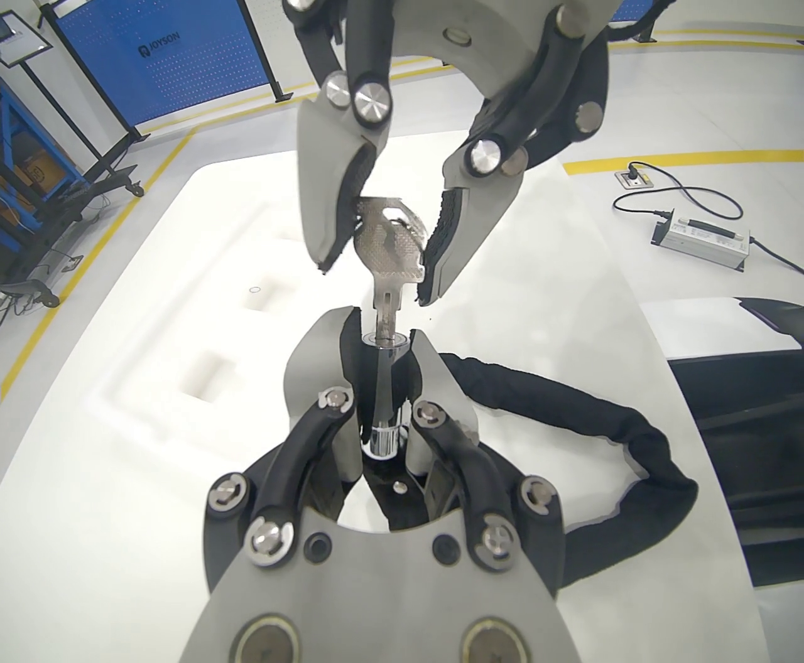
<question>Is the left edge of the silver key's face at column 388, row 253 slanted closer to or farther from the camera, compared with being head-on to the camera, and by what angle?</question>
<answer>closer by 2°</answer>
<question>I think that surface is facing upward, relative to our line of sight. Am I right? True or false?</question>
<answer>false</answer>
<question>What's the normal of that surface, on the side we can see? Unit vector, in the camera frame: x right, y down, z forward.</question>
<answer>x=0.07, y=0.45, z=-0.89</answer>
